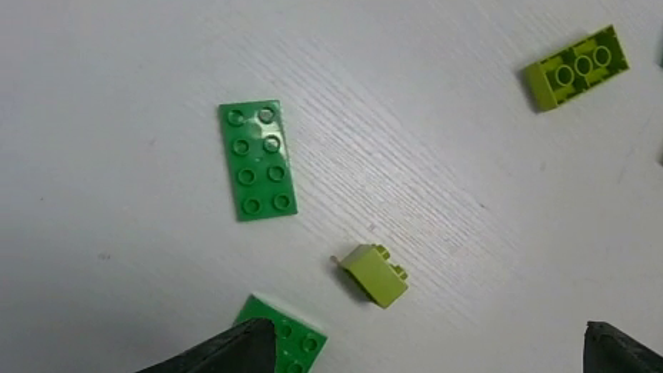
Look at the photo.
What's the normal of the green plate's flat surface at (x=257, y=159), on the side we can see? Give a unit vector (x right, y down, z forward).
[0.11, -0.05, -0.99]
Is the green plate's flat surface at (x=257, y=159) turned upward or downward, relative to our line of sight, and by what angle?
5 degrees upward
